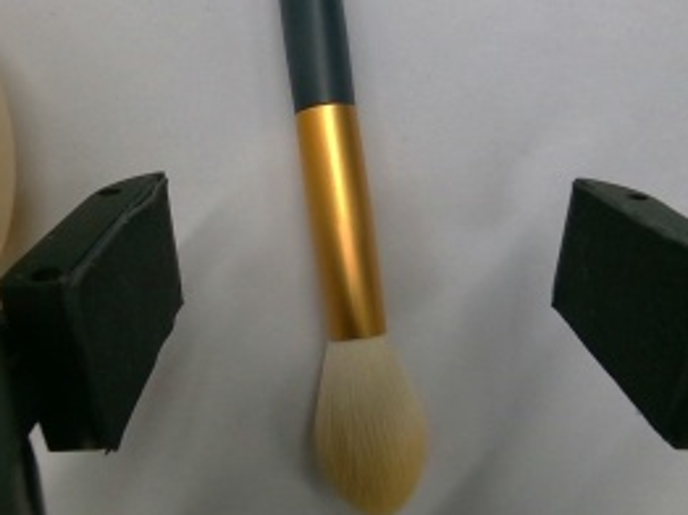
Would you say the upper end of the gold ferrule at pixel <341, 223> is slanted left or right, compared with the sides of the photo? Left.
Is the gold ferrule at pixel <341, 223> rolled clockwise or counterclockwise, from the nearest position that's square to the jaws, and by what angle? Counterclockwise by 9°.
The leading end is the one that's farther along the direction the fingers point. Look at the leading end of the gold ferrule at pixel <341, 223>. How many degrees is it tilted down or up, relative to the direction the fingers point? Up by 73°.
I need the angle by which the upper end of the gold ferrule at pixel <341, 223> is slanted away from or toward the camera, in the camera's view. Away by 4°.
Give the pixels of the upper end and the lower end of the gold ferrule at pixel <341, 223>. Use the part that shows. <324, 105> and <358, 338>
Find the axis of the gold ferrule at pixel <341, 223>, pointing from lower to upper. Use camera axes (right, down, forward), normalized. x=-0.14, y=-0.99, z=0.01
